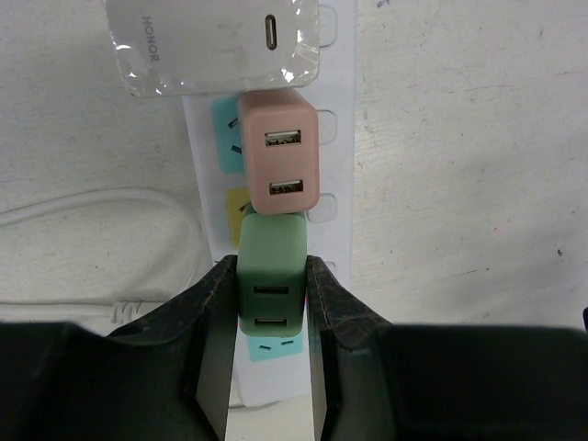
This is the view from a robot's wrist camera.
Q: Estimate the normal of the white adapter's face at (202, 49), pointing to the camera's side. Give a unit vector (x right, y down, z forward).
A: (0.15, 0.45, -0.88)
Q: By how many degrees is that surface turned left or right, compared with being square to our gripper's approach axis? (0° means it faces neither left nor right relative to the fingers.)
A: 9° right
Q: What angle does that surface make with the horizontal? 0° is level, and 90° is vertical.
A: 3°
